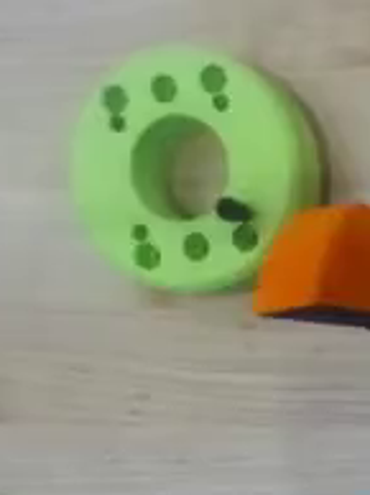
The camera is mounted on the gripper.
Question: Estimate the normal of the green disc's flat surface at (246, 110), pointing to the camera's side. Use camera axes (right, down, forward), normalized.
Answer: (-0.56, -0.09, -0.82)

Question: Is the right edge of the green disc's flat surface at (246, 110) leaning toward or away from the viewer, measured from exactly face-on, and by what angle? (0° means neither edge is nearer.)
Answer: 32 deg toward the viewer

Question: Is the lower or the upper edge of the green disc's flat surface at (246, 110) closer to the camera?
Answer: The lower edge

